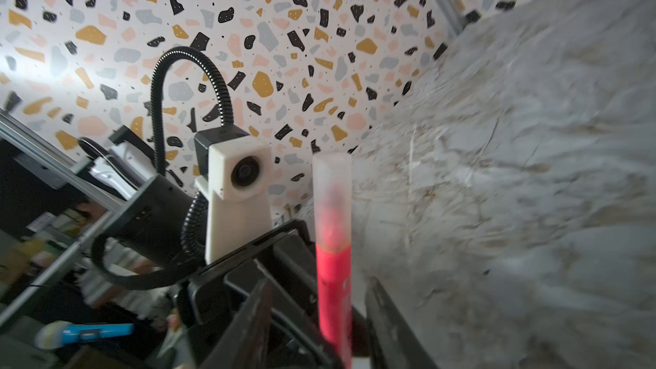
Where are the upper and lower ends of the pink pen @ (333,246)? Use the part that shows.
(331,152) and (336,368)
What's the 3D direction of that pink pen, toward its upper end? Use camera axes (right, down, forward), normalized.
(-0.03, -0.93, -0.37)
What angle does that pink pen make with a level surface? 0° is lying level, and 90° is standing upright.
48 degrees
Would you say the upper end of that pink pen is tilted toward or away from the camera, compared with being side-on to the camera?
toward
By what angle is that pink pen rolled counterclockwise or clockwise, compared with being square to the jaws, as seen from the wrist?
counterclockwise by 2 degrees
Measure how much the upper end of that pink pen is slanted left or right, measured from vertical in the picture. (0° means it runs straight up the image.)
left by 1 degree
